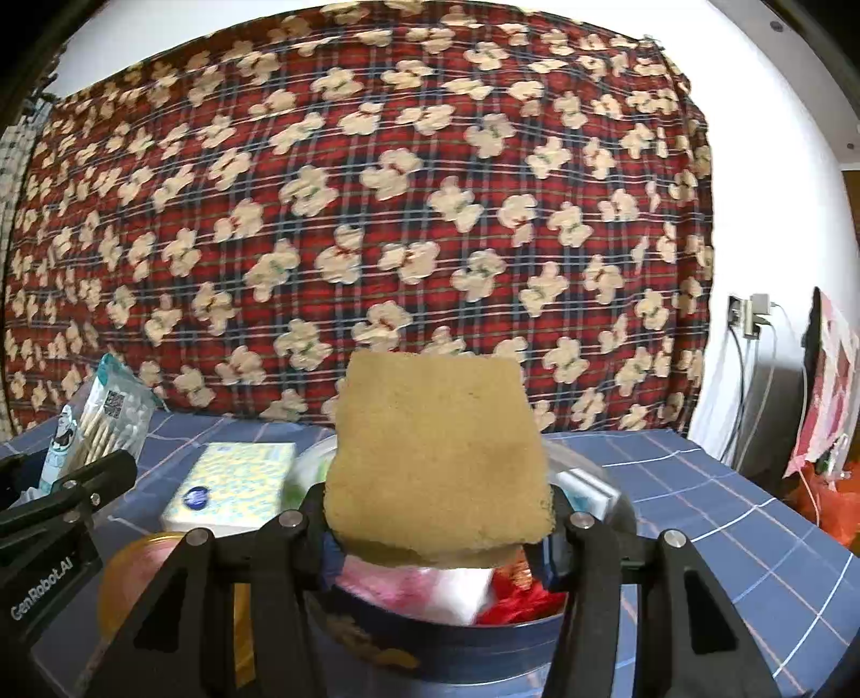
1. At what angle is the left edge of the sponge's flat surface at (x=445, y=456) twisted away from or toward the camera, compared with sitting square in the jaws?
Toward by 5°
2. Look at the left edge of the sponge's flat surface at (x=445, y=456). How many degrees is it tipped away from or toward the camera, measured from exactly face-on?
Toward by 7°
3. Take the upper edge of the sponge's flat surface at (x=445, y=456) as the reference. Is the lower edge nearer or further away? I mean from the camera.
Nearer
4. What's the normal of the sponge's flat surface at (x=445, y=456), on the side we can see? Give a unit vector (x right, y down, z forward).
(0.08, -0.71, -0.70)
